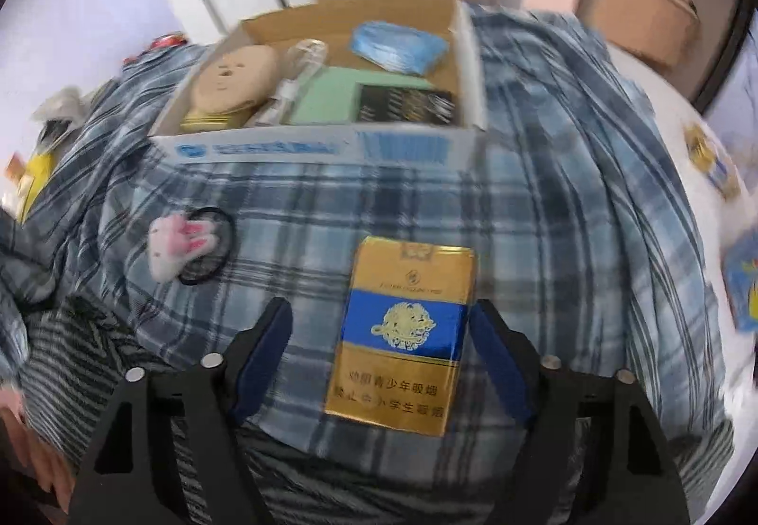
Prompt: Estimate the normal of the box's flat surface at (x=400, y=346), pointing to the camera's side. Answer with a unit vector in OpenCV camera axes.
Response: x=-0.07, y=-0.38, z=-0.92

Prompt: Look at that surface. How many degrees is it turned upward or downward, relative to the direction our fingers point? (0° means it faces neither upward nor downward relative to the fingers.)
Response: 44° up.

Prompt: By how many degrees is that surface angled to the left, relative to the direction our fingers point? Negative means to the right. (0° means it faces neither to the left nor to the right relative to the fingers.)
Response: 7

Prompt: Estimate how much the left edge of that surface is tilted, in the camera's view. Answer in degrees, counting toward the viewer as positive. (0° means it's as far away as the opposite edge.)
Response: 0

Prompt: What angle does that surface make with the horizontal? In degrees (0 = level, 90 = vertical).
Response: 5°.

